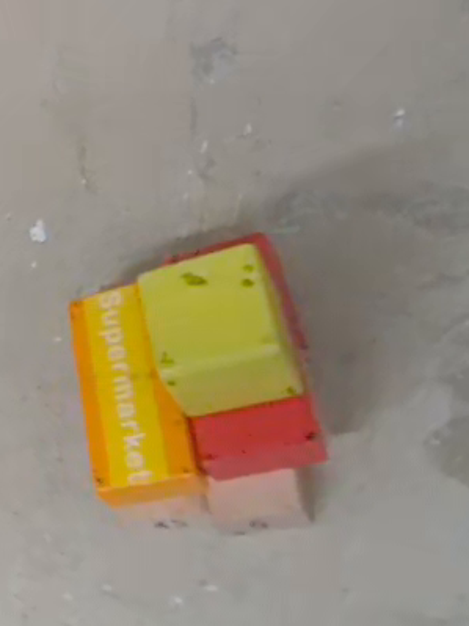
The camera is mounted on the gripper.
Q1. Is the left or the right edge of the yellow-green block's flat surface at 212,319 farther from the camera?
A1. left

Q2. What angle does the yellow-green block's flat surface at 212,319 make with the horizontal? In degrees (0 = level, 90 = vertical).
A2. 1°

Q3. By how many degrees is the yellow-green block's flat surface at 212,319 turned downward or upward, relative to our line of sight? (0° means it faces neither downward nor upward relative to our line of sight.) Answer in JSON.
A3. {"direction": "up", "degrees": 23}

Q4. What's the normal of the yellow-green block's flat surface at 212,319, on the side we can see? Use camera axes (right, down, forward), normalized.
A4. x=-0.23, y=-0.39, z=-0.89

